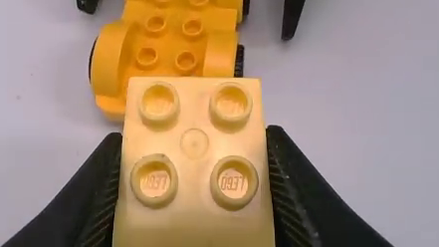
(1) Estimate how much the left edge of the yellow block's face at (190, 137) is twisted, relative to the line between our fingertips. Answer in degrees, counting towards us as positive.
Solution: -2
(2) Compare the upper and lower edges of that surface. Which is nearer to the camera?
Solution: the lower edge
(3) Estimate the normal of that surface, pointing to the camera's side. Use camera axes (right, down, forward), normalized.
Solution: x=0.03, y=-0.25, z=-0.97
